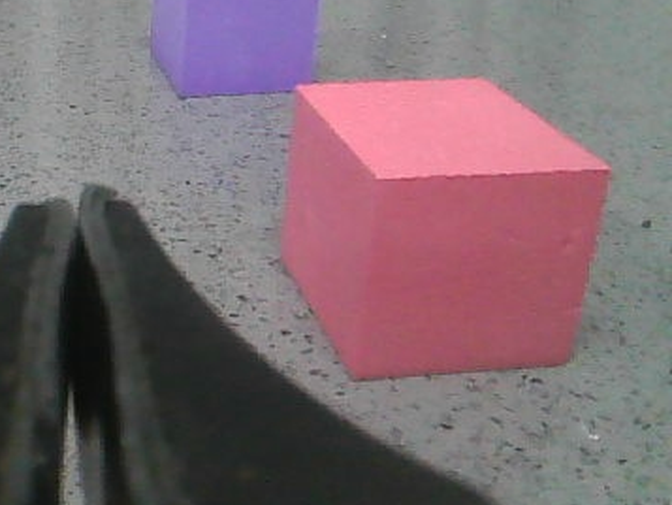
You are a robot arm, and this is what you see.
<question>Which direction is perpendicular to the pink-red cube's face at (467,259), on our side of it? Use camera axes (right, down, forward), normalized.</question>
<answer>[0.34, 0.53, -0.78]</answer>
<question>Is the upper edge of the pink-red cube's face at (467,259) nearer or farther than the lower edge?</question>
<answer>nearer</answer>
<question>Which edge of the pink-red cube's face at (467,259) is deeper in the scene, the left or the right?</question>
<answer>right</answer>
